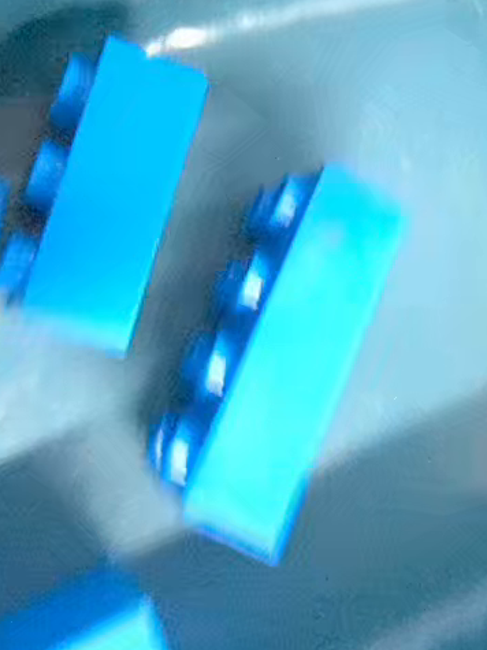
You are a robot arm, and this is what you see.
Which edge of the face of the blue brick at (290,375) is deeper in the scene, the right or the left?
the right edge
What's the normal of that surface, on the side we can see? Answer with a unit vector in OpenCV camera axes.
[0.31, 0.08, -0.95]
